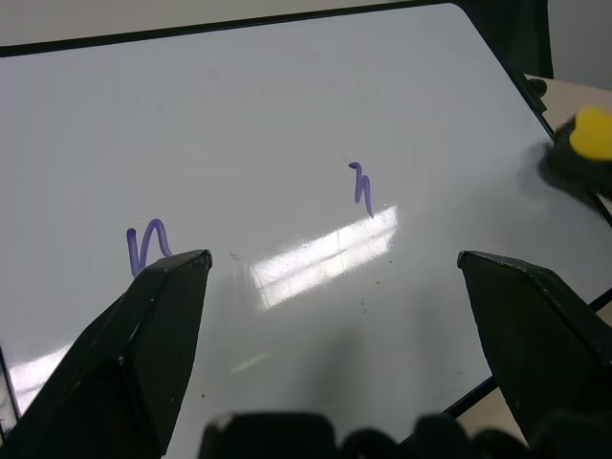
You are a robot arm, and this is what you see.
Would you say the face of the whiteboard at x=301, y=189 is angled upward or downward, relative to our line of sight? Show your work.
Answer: Normal (right, down, forward): (0.28, -0.36, -0.89)
Result: up
